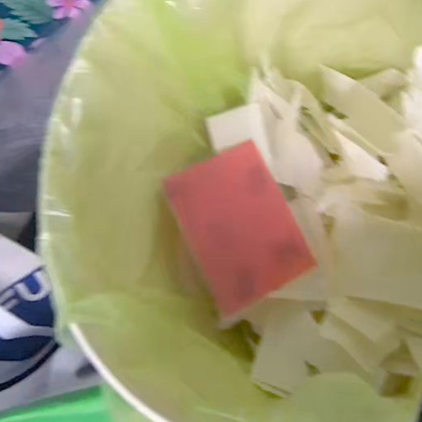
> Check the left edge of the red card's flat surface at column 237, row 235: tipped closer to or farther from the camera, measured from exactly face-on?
closer
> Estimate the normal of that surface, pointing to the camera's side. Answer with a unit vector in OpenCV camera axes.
[0.13, -0.16, -0.98]
